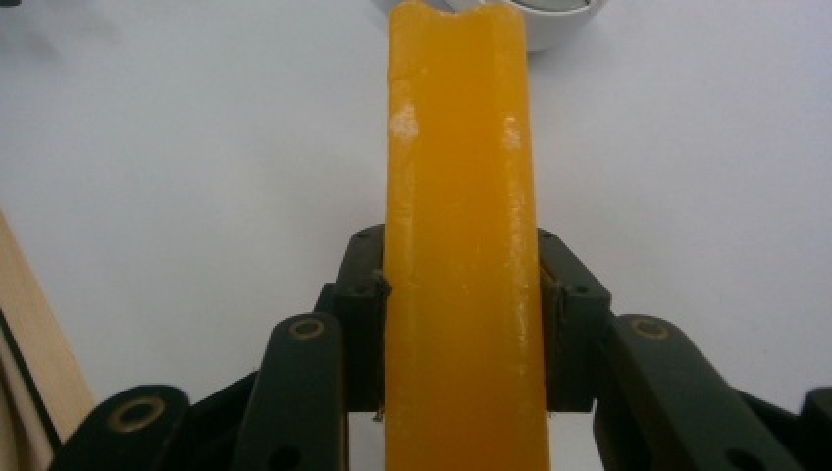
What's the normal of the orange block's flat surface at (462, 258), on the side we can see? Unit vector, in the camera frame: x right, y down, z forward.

x=-0.05, y=-0.18, z=-0.98

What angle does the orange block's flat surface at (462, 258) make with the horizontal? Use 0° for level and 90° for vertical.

5 degrees

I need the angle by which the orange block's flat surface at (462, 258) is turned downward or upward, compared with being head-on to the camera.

upward by 7 degrees

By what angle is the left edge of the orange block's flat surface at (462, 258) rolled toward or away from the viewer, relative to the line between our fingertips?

away from the viewer by 3 degrees

